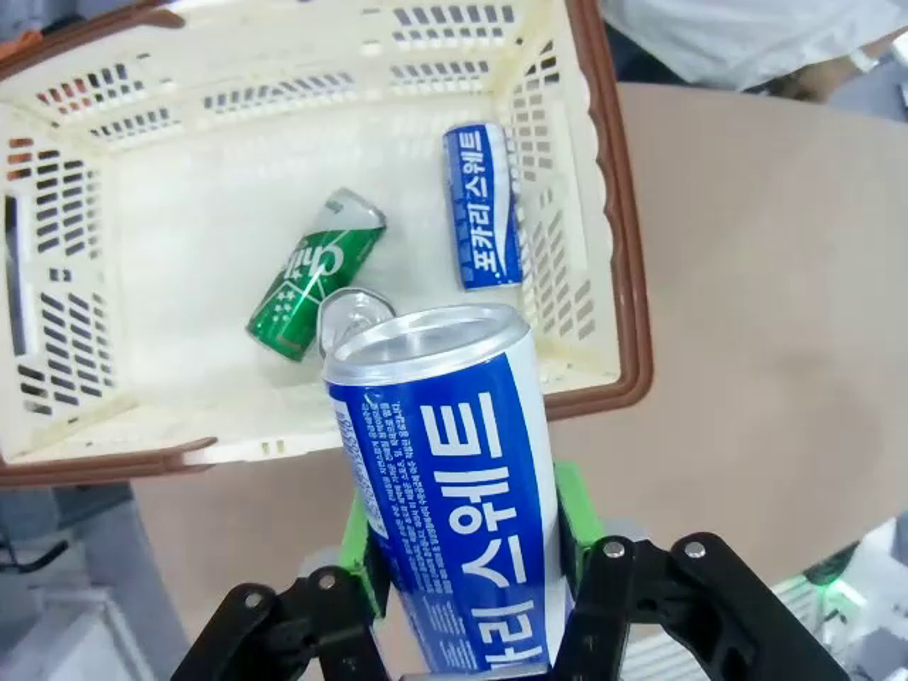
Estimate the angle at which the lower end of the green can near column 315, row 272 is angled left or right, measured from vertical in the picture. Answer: 35 degrees left
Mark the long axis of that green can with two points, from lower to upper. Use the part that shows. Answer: column 266, row 346 and column 367, row 200
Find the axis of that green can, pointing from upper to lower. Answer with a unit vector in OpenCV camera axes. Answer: x=-0.57, y=0.82, z=-0.03
